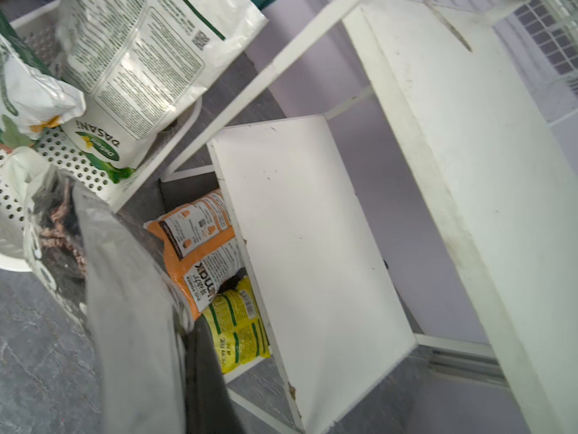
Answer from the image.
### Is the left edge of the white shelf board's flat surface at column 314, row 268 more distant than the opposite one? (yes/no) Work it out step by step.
Normal (right, down, forward): [0.68, -0.23, -0.70]
Result: no

